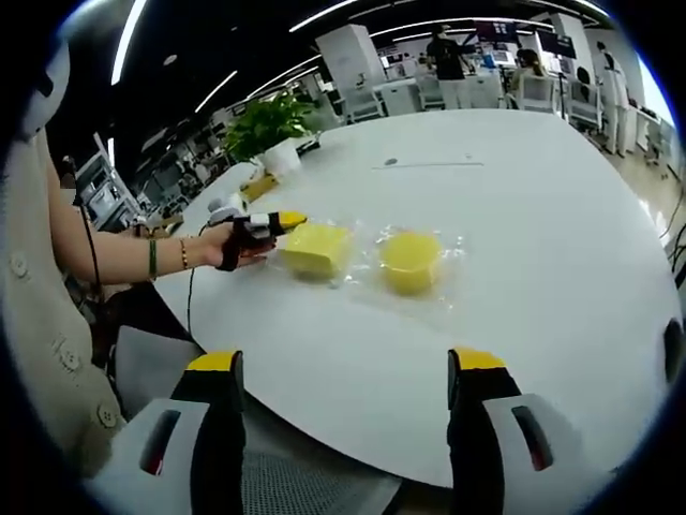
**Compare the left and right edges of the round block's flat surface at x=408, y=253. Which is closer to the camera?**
The right edge.

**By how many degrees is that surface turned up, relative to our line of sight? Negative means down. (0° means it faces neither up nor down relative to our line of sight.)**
40

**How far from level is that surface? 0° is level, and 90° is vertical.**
3 degrees.

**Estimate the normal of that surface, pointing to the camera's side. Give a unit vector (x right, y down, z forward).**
(-0.39, -0.63, -0.68)

